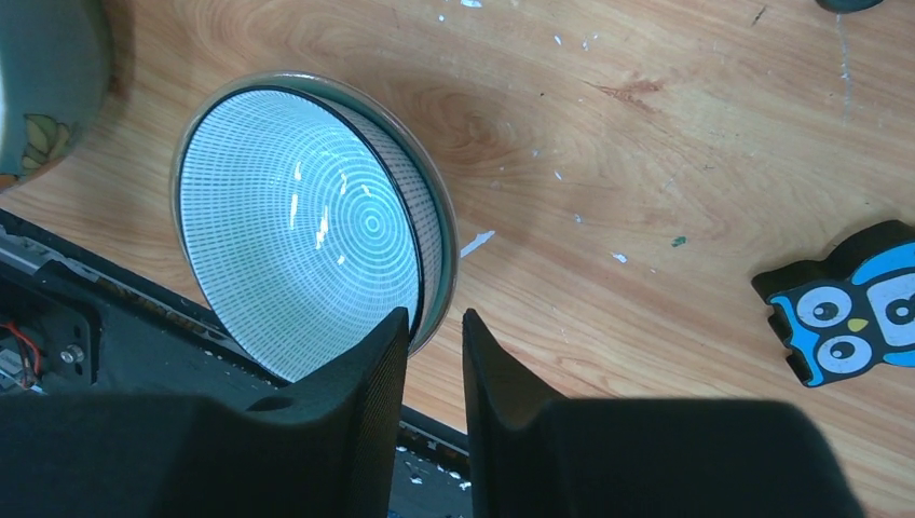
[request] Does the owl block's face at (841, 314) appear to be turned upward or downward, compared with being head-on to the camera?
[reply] down
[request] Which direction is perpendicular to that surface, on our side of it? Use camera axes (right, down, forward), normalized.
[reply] x=-0.25, y=0.37, z=-0.89
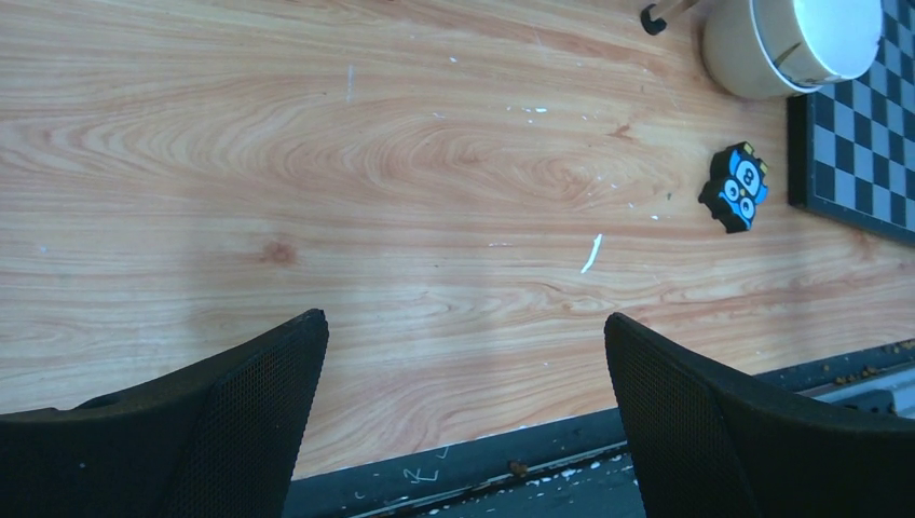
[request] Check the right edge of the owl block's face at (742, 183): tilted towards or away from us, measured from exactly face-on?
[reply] away
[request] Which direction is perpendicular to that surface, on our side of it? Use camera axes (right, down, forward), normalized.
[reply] x=0.41, y=-0.09, z=-0.91
